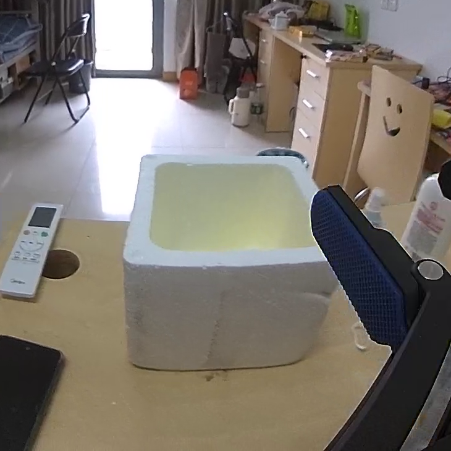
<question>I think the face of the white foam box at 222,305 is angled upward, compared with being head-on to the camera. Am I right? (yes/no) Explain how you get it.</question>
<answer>Normal (right, down, forward): (0.12, 0.62, -0.77)
Result: no</answer>
